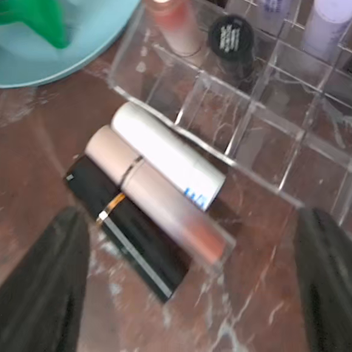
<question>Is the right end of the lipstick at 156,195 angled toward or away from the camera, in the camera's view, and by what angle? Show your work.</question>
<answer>Ends: right 224,261; left 93,135
Axis, left to right (right, down, forward): [0.78, 0.62, -0.11]
Result: Toward by 7°</answer>
